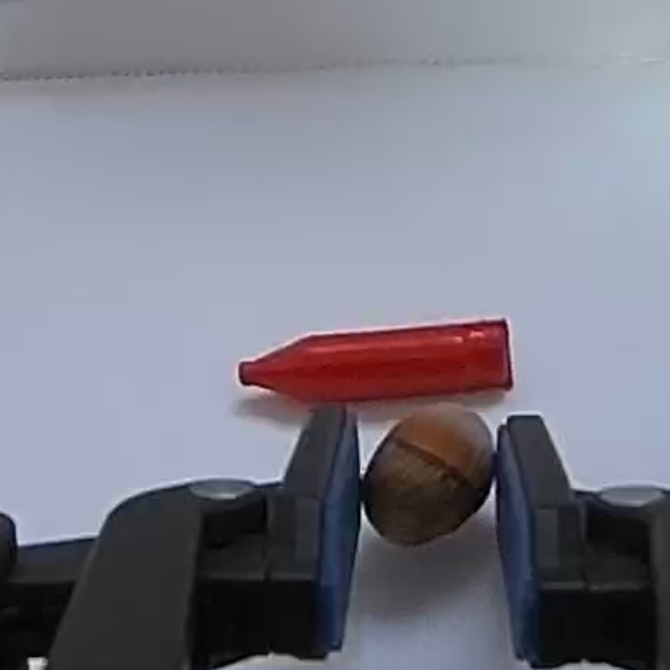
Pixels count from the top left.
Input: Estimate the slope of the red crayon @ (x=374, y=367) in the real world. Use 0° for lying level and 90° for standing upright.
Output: 3°
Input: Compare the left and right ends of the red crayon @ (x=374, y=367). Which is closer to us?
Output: right
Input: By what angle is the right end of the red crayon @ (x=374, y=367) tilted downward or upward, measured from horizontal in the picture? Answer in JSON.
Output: {"direction": "up", "degrees": 5}
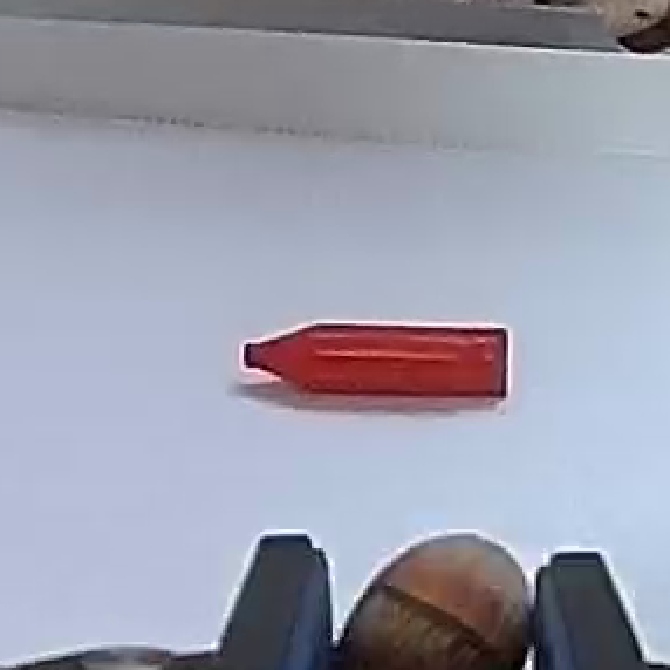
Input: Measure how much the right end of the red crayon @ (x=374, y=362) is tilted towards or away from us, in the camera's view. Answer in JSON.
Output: {"direction": "towards", "degrees": 5}
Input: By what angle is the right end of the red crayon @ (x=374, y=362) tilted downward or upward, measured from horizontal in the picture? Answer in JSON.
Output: {"direction": "down", "degrees": 1}
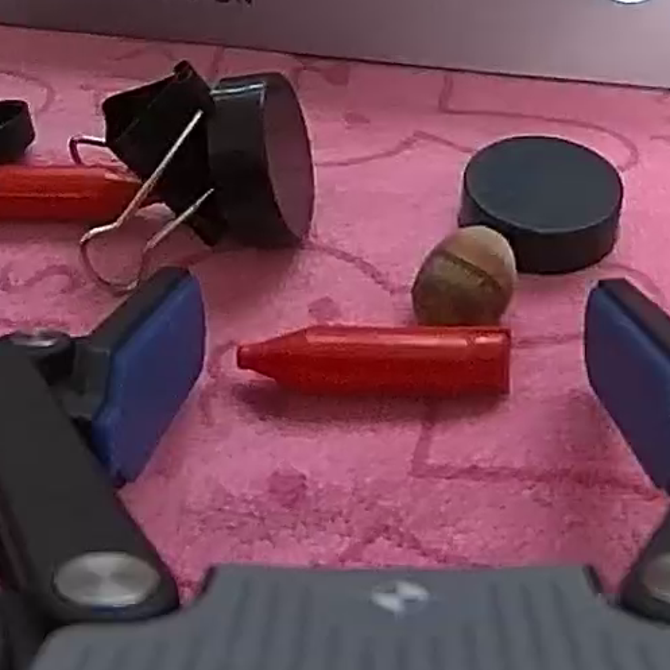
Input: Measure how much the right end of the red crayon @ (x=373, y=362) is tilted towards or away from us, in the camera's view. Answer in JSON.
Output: {"direction": "away", "degrees": 2}
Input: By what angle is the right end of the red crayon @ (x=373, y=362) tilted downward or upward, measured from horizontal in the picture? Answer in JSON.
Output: {"direction": "none", "degrees": 0}
